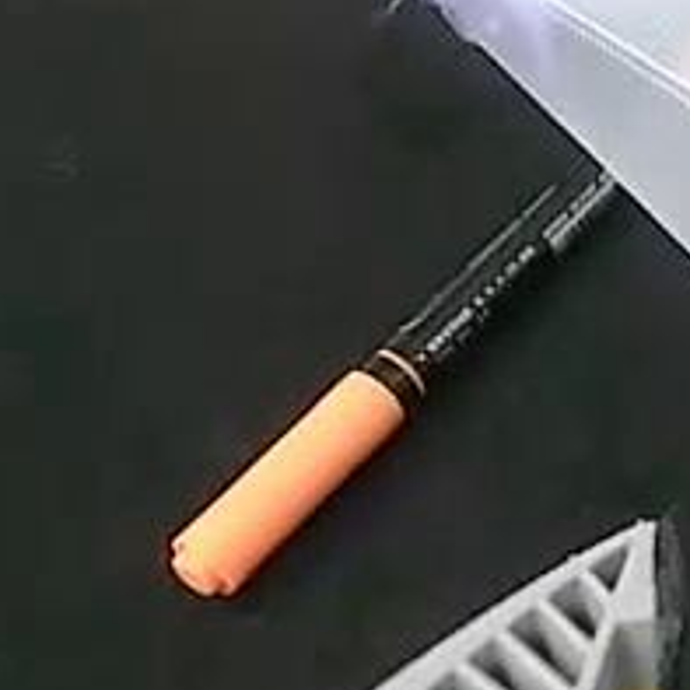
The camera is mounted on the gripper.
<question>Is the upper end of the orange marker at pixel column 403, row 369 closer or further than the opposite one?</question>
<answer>Further.</answer>
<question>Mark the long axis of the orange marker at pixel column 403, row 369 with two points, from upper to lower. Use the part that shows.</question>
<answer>column 600, row 170 and column 188, row 586</answer>
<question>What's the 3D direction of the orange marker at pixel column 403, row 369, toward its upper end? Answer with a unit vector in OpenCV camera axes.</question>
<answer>x=0.63, y=-0.63, z=0.46</answer>
